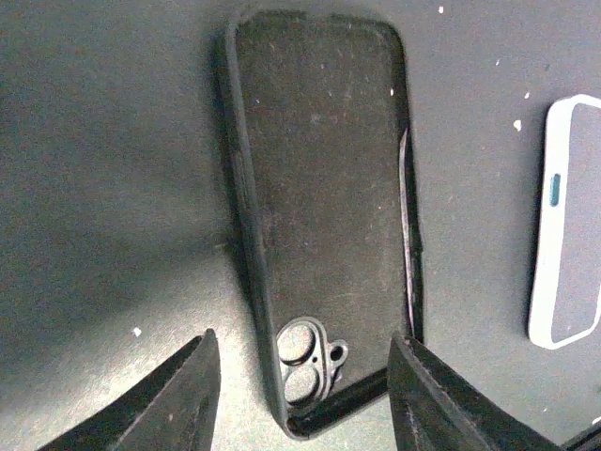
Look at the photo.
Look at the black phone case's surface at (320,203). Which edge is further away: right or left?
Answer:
the right edge
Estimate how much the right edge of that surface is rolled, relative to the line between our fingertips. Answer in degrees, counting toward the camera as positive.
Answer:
-33
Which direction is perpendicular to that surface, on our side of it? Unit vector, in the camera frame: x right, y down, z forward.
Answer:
(0.53, 0.09, -0.84)
